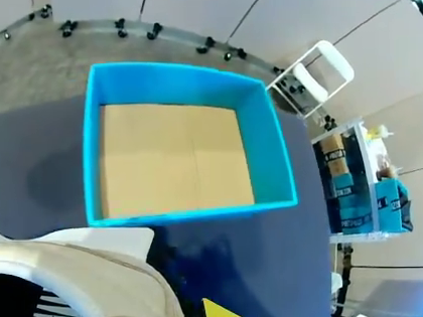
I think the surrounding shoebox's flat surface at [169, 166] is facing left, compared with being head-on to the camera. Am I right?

No

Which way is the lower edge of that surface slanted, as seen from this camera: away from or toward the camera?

Toward the camera

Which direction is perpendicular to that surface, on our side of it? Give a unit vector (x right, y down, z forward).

[0.41, -0.35, -0.84]

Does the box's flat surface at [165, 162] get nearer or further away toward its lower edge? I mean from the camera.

Nearer

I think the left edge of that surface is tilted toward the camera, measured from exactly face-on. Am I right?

Yes

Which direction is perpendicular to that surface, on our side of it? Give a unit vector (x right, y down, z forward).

[0.41, -0.35, -0.84]

